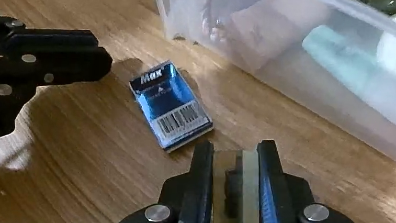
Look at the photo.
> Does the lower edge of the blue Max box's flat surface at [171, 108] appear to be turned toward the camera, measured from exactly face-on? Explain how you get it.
Normal (right, down, forward): [-0.11, -0.53, -0.84]
Result: Yep
